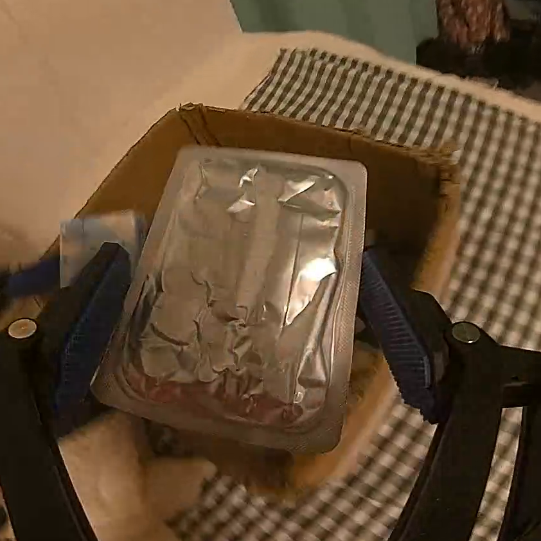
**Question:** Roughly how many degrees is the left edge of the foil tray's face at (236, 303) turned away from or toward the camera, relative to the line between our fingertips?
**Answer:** away by 5°

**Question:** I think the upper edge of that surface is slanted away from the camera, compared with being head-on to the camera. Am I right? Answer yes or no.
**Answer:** yes

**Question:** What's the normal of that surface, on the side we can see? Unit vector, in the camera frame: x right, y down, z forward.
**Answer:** [-0.02, -0.31, -0.95]

